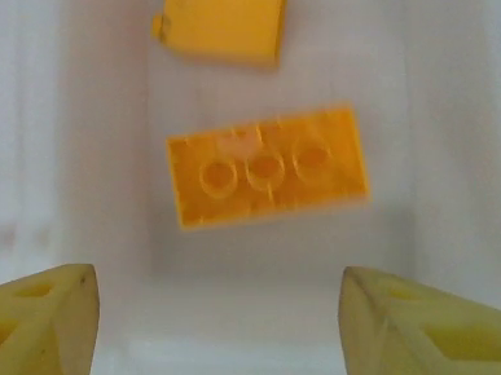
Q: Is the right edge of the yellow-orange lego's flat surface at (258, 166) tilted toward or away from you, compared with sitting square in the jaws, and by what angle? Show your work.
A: Normal (right, down, forward): (-0.06, 0.13, -0.99)
Line between the fingertips: (1.00, 0.00, 0.07)
Result: Toward me by 7°.
